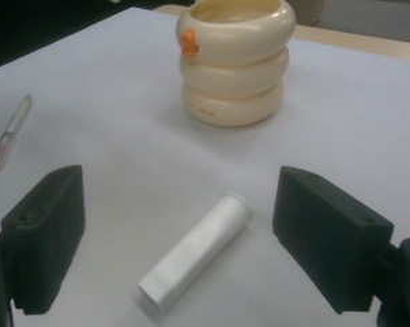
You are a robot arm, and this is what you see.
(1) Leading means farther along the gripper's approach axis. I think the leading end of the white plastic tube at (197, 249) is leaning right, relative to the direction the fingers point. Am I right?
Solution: yep
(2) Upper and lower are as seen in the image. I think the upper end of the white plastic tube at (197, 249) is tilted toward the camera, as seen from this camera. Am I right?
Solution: nope
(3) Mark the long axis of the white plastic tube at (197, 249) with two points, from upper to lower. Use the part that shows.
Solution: (243, 200) and (149, 299)
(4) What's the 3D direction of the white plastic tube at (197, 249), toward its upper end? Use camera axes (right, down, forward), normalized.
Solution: x=0.63, y=-0.58, z=0.51
